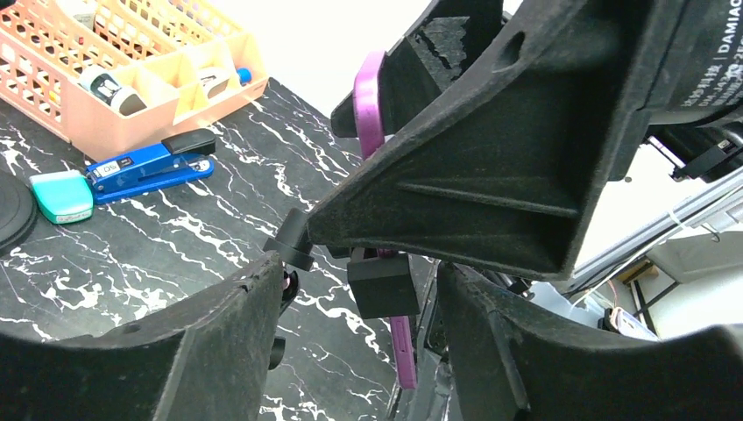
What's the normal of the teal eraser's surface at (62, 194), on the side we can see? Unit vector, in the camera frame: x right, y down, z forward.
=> [0.55, -0.55, -0.63]
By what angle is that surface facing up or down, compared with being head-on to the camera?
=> up by 36 deg
